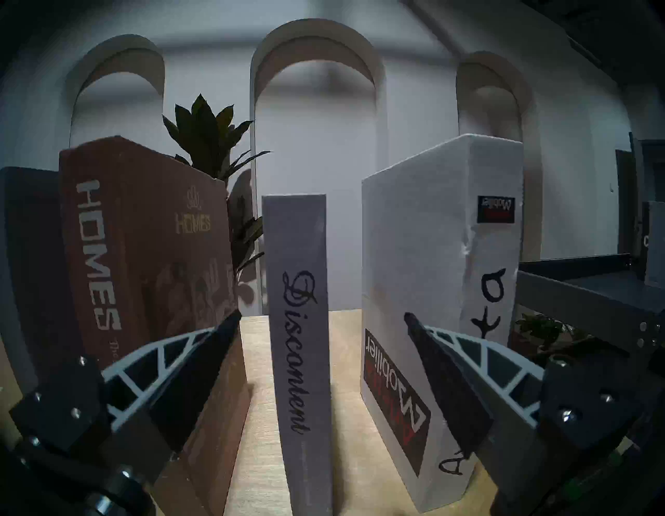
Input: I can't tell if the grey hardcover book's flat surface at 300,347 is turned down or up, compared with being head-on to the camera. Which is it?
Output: Down.
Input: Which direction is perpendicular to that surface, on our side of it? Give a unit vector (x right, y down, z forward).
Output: (0.06, 0.16, -0.99)
